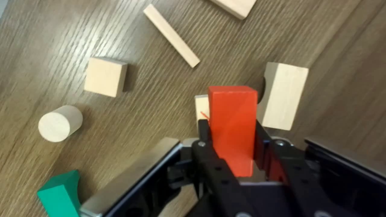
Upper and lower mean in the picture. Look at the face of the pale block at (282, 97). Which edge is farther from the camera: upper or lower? the lower edge
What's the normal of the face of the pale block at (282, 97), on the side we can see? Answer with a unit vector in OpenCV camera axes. (0.06, 0.22, -0.97)
